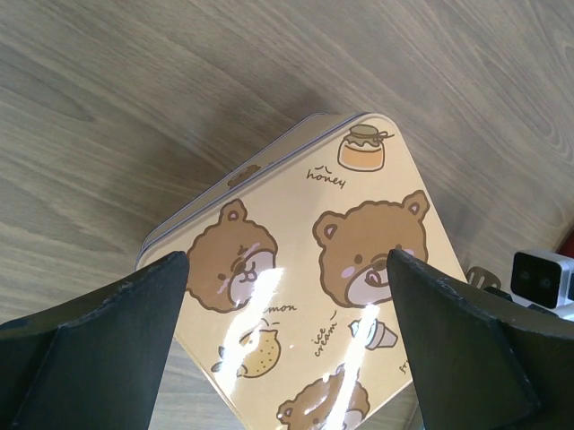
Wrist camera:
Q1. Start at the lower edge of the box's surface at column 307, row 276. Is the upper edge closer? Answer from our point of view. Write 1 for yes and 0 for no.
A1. 1

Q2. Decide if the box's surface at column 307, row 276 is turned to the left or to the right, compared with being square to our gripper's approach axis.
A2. right

